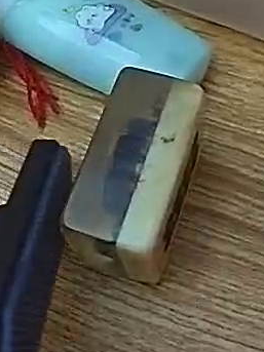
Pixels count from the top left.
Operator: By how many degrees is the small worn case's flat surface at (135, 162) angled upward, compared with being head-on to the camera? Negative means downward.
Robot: 24
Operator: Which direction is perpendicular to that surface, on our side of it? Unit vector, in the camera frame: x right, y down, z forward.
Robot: x=-0.09, y=-0.39, z=-0.92
